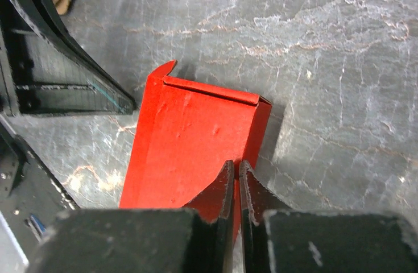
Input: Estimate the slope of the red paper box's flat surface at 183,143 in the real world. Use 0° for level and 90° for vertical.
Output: 1 degree
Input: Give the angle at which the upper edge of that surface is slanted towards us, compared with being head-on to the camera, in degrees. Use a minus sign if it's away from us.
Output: 0
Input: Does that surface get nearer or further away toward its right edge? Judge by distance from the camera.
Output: nearer
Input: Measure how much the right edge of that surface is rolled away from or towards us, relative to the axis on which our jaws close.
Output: towards by 28 degrees
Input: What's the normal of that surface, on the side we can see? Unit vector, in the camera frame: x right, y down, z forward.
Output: (-0.58, -0.03, -0.81)
